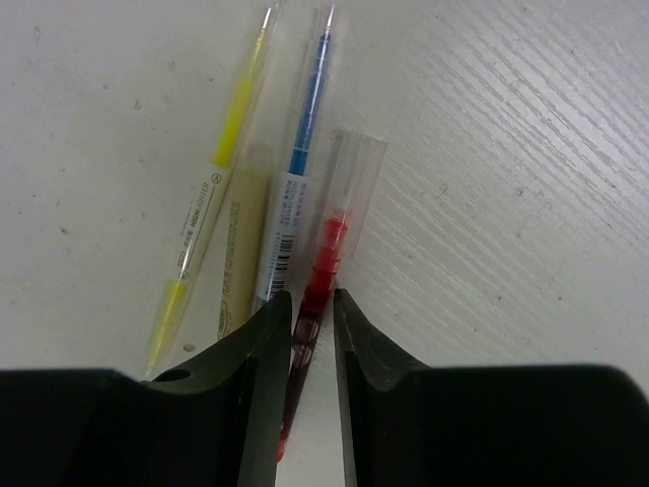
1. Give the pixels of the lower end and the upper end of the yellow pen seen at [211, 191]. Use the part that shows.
[150, 374] and [277, 3]
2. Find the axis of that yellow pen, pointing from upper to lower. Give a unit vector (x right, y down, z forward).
[-0.40, 0.86, 0.31]
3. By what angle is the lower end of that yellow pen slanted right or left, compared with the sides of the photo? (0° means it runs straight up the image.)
left by 19°
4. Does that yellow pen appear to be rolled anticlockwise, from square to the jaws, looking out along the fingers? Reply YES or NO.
NO
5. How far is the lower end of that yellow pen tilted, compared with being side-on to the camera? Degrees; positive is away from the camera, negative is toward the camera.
21
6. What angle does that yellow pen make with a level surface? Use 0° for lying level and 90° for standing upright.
0°
